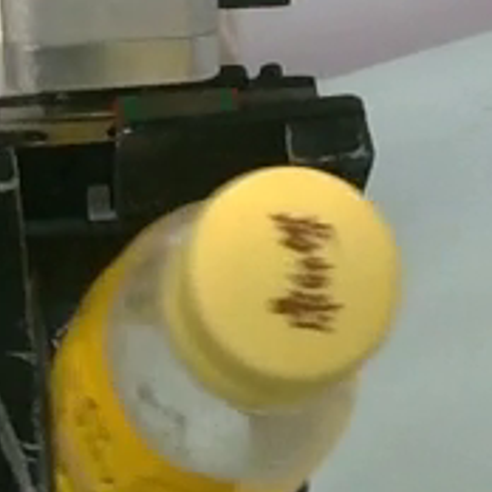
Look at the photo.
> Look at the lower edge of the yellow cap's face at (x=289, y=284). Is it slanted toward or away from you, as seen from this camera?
Toward
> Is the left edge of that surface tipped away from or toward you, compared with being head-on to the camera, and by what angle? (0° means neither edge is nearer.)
Toward by 10°
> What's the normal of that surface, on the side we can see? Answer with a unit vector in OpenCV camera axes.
(0.13, -0.33, -0.93)
